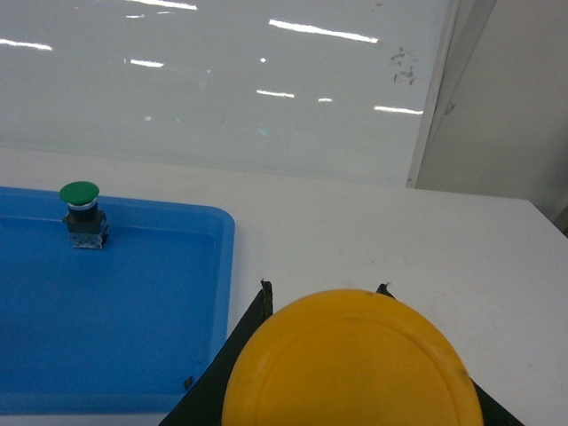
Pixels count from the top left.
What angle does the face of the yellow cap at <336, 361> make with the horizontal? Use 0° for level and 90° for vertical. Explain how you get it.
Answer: Normal (right, down, forward): x=-0.08, y=-0.49, z=-0.87
Up: x=0.18, y=-0.79, z=-0.59
Result: 28 degrees
